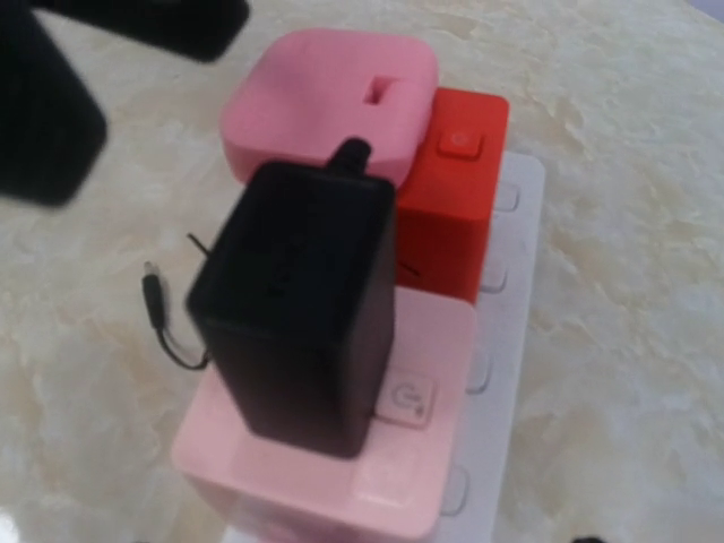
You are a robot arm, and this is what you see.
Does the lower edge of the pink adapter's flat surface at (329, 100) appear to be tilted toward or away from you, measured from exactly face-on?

Toward.

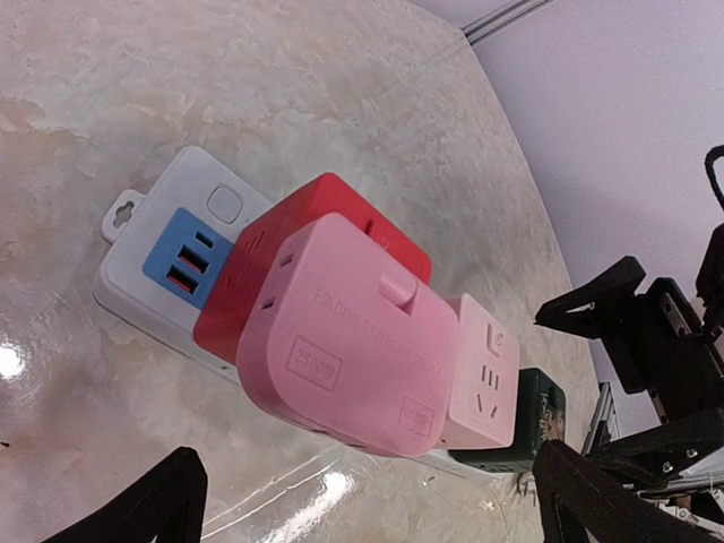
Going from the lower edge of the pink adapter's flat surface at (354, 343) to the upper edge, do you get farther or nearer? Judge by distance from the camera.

Farther.

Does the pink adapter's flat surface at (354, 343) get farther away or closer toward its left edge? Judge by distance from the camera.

Closer.

